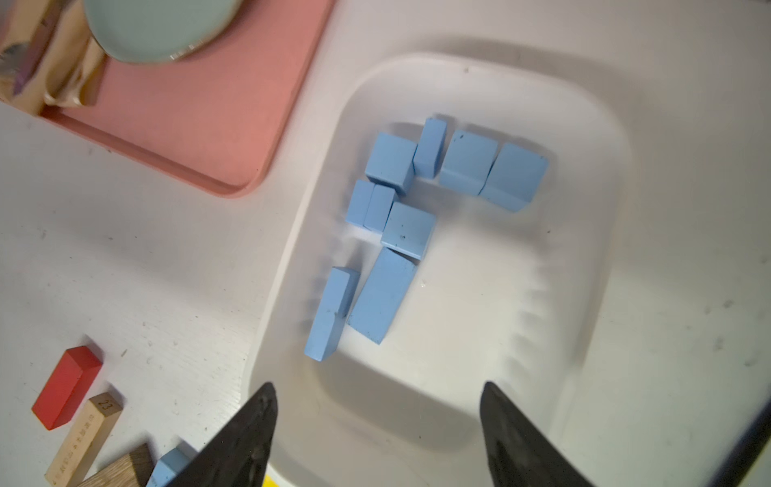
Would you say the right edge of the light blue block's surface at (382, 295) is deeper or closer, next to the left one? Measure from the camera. Closer
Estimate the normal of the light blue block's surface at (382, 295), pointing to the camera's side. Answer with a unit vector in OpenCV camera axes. (-0.16, -0.10, -0.98)
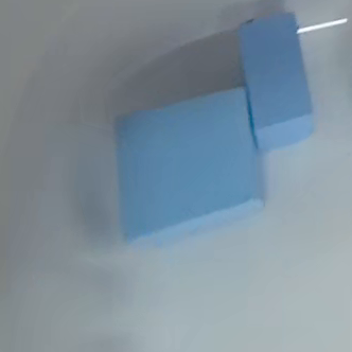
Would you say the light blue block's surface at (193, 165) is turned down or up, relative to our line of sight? Up
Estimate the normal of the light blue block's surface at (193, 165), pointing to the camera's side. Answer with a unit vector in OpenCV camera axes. (-0.15, -0.14, -0.98)
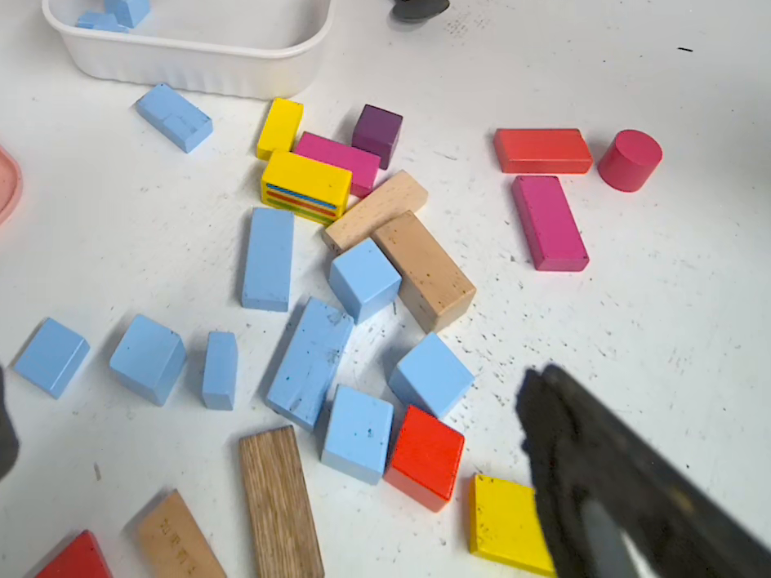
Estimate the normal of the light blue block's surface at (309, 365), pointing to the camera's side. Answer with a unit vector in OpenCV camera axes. (0.15, -0.41, -0.90)
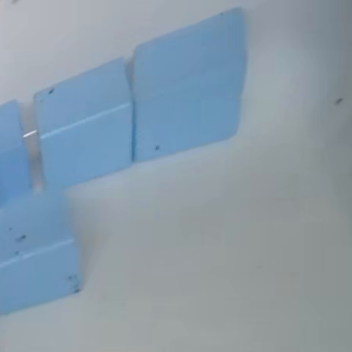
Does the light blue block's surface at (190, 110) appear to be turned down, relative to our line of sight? Yes
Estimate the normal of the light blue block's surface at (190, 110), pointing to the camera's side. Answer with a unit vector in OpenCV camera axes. (0.12, 0.66, -0.74)
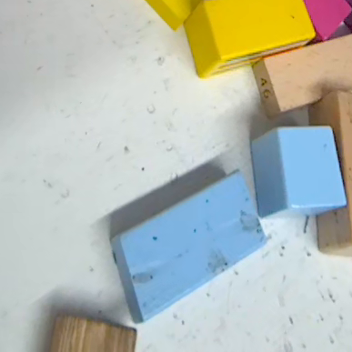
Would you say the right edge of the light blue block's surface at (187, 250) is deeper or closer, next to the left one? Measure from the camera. Deeper
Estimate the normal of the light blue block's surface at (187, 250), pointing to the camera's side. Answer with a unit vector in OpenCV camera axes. (0.33, -0.15, -0.93)
